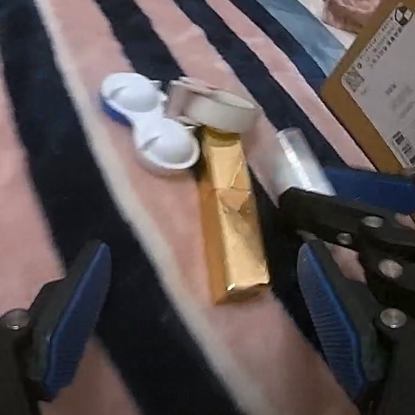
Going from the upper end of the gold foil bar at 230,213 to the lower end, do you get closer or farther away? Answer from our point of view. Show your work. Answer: Ends: lower 242,299; upper 216,126
Axis, upper to lower (right, down, forward): [0.10, 0.88, -0.46]
Result: closer
